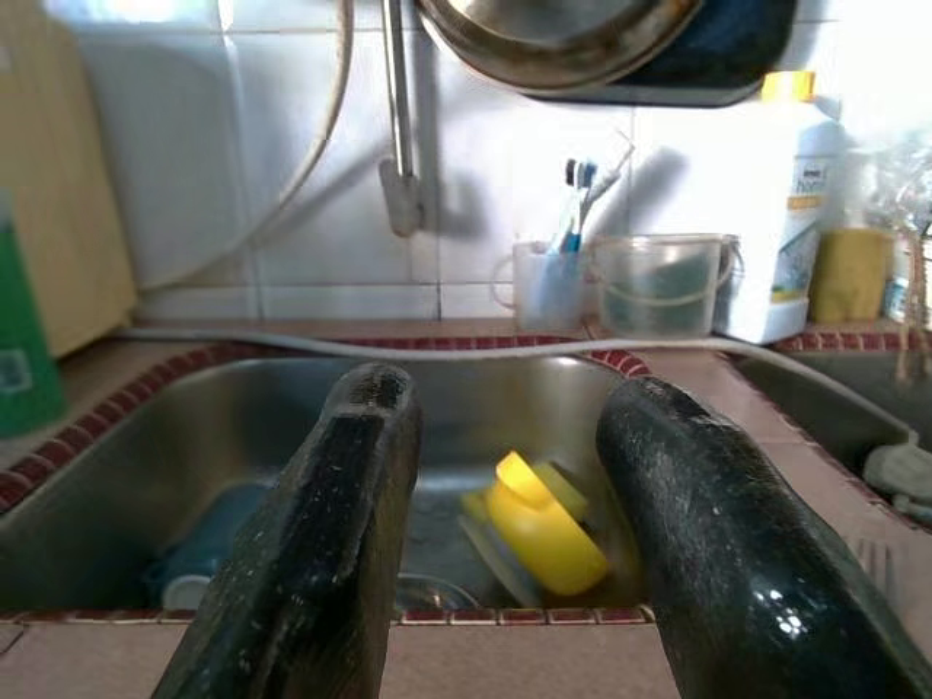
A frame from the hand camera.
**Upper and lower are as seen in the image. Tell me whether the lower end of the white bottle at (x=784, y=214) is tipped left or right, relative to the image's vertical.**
left

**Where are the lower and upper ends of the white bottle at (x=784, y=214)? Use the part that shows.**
(x=761, y=343) and (x=810, y=70)

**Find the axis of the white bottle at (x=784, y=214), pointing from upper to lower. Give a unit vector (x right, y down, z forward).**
(-0.02, 0.95, 0.31)

